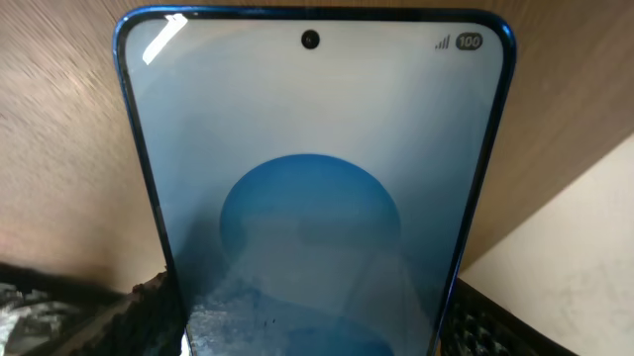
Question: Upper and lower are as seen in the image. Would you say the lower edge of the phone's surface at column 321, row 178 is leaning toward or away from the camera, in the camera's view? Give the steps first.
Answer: Normal (right, down, forward): [-0.03, 0.43, -0.90]
Result: away from the camera

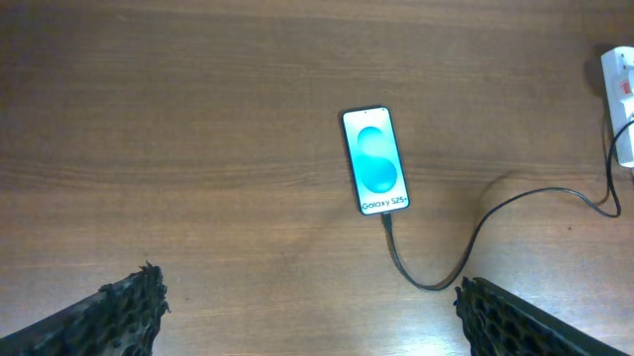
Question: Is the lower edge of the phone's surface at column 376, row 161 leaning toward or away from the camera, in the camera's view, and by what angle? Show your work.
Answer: Normal (right, down, forward): [0.09, -0.15, -0.98]
Result: toward the camera by 12 degrees

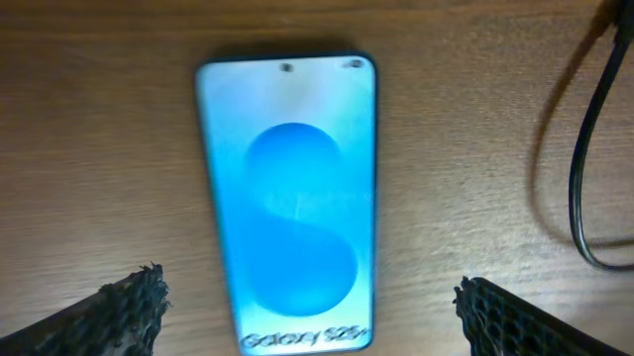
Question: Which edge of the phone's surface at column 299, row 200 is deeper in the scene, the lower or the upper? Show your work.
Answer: Normal (right, down, forward): [0.07, 0.31, -0.95]
Result: the lower edge

